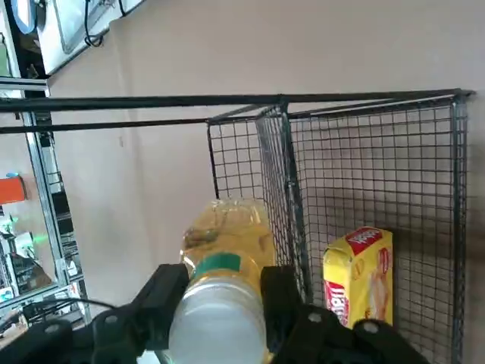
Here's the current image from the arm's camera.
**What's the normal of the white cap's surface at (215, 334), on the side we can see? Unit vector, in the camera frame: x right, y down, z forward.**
x=-0.03, y=0.12, z=-0.99

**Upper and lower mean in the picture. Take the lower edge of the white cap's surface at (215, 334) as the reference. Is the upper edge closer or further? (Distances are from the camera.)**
Closer.

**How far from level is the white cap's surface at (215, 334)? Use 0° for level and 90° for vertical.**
43°.

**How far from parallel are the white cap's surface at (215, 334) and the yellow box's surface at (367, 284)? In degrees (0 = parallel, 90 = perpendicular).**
38°.

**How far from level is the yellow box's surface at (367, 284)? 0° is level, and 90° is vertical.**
81°.

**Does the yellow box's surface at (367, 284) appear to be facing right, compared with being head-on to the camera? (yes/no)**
Yes.

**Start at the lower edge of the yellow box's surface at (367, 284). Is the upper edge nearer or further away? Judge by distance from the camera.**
Nearer.

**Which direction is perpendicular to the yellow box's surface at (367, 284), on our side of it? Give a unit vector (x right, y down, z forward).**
x=0.58, y=0.11, z=-0.80

